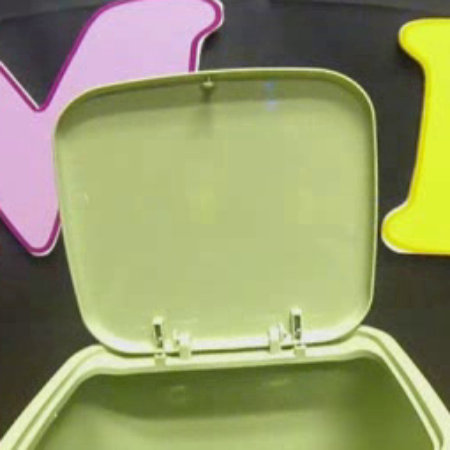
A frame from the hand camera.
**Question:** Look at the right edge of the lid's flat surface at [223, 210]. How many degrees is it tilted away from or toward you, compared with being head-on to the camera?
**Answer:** 1 degree toward

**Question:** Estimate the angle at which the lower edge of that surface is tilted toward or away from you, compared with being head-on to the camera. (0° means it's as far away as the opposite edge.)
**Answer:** 6 degrees away

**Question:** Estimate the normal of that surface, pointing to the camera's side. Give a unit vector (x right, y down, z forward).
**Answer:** [-0.01, 0.12, -0.99]

